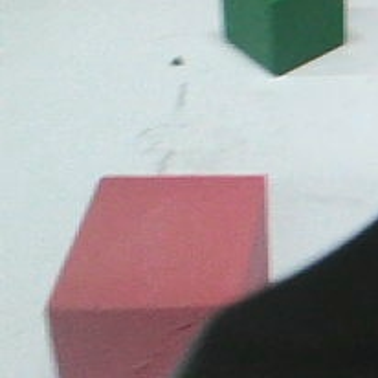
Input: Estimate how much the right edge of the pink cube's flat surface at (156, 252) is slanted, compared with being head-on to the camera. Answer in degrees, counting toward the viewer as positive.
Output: 8
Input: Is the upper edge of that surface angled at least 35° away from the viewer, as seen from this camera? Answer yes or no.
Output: Yes.
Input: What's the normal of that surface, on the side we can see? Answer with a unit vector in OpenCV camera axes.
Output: (-0.07, -0.74, -0.67)
